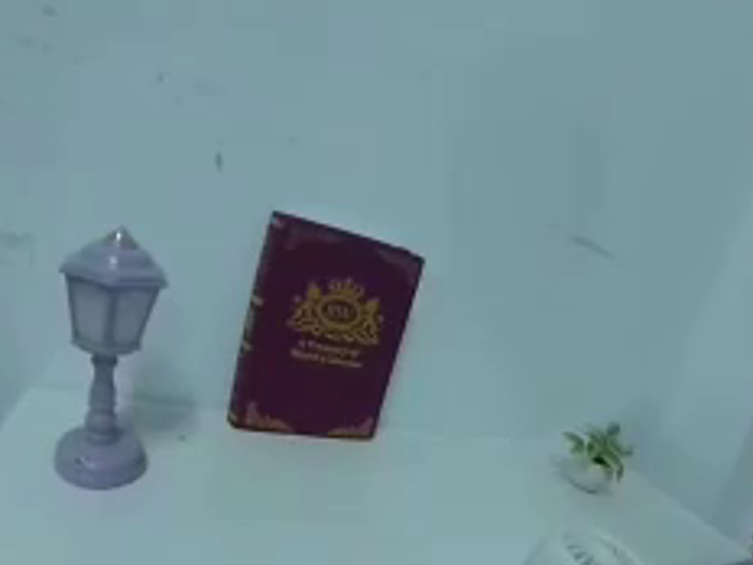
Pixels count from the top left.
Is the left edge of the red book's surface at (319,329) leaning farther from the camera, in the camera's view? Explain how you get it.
Normal (right, down, forward): [0.26, 0.18, -0.95]
Result: no
